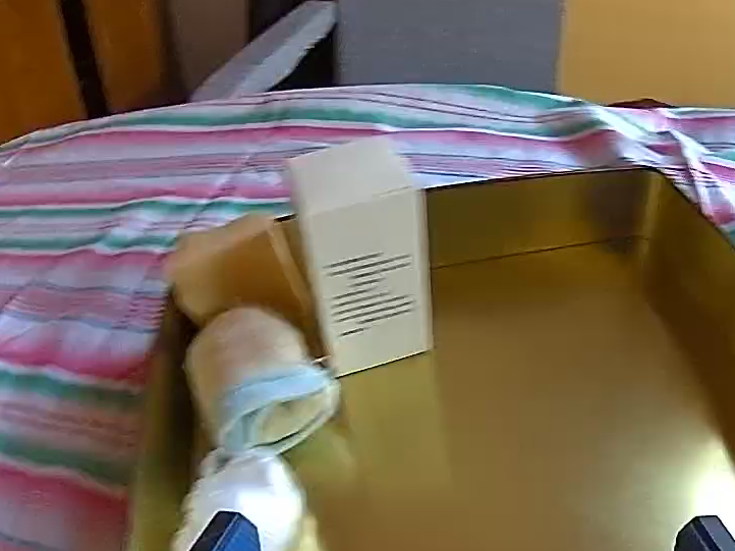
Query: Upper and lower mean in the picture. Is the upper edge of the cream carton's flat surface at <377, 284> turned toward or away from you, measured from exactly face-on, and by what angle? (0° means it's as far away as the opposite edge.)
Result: 34° toward me
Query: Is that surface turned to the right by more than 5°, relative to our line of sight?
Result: yes
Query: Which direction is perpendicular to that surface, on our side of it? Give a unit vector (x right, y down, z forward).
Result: x=0.27, y=0.53, z=-0.80
